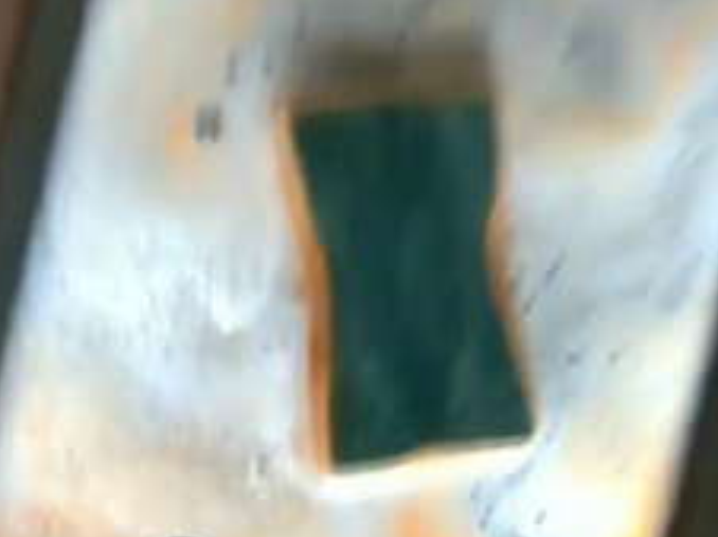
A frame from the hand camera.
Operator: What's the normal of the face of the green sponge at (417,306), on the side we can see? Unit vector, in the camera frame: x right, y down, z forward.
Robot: x=0.01, y=0.18, z=-0.98
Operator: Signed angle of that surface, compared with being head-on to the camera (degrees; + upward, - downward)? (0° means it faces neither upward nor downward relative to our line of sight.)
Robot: -13
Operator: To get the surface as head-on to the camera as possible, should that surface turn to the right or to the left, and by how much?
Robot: turn it 4° left
